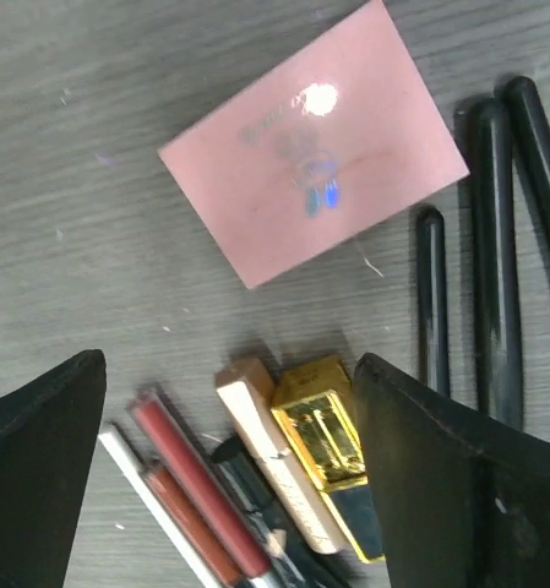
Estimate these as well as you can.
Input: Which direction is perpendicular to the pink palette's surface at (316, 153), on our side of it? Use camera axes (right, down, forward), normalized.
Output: (-0.17, 0.37, -0.91)
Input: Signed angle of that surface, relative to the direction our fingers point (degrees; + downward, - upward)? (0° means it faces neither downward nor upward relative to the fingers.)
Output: -27
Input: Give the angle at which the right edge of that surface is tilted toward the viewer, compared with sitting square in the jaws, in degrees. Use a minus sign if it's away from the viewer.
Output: 14
